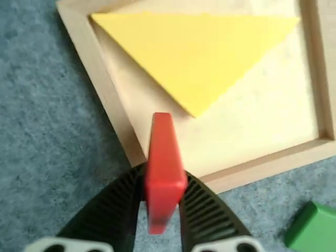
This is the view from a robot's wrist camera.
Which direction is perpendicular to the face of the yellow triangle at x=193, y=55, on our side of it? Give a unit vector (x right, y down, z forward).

x=0.04, y=0.31, z=-0.95

